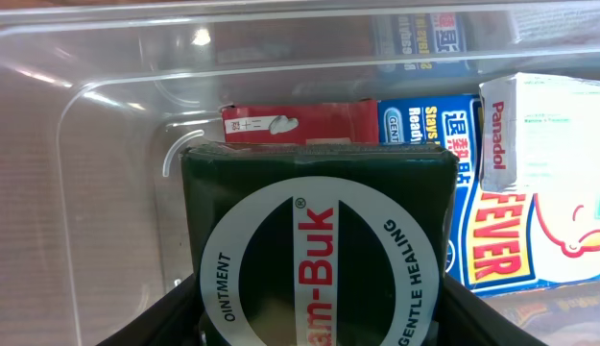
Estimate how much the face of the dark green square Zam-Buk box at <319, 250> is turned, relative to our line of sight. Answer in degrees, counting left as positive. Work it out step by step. Normal (right, down, forward): x=-0.07, y=0.19, z=-0.98
Result: 1
